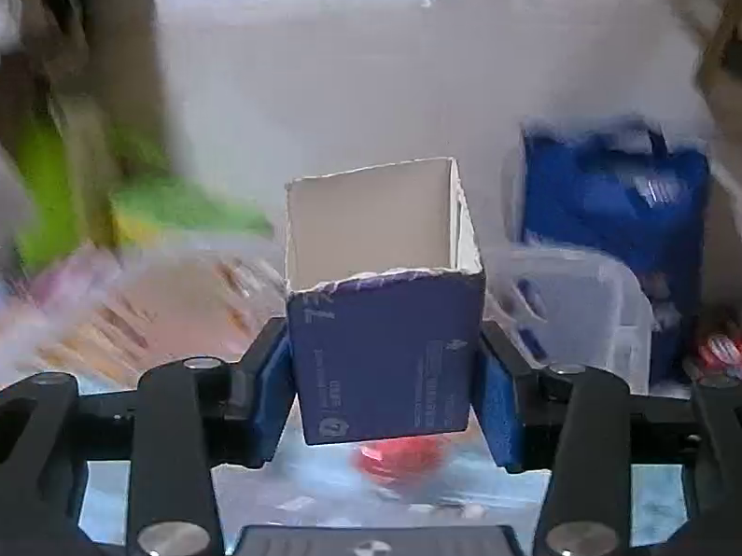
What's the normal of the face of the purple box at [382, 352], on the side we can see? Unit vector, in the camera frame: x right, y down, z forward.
x=-0.04, y=0.48, z=-0.88

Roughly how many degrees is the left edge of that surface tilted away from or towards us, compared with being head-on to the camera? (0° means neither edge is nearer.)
2 degrees away from us

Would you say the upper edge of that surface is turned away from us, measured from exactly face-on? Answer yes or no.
no

